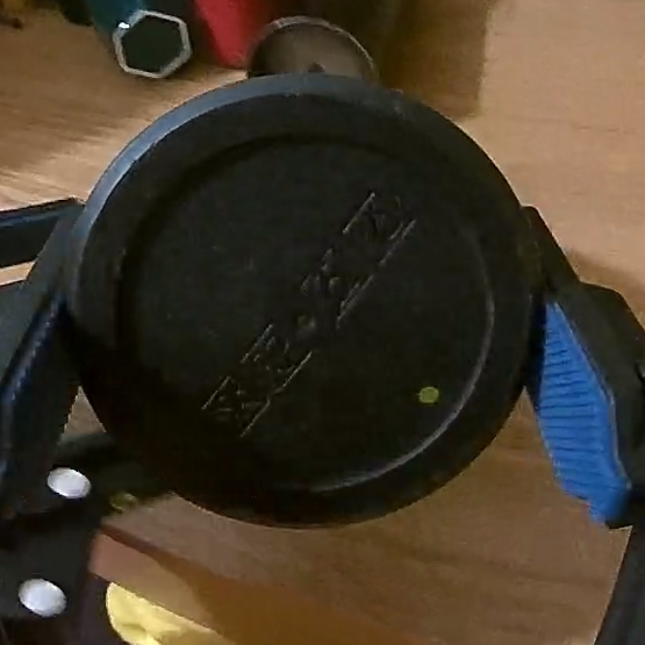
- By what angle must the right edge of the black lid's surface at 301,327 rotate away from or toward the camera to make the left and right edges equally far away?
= turn it toward the camera by 1°
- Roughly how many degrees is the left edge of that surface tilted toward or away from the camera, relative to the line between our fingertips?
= 0°
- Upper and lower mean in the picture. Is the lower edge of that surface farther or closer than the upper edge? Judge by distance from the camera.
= farther
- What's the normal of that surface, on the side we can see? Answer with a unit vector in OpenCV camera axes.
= (0.05, 0.25, -0.97)
